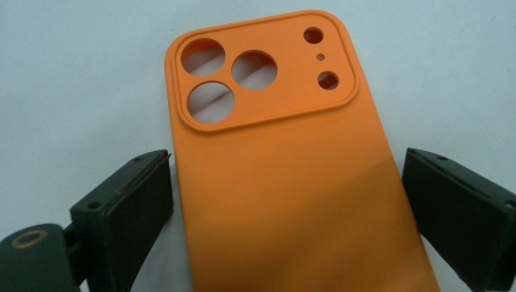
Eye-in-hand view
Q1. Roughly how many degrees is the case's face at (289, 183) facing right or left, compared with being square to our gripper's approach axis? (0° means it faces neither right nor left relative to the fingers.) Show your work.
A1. Normal (right, down, forward): x=0.00, y=-0.25, z=-0.97
Fingers: x=0.00, y=-0.30, z=0.95
Result: 0 degrees.

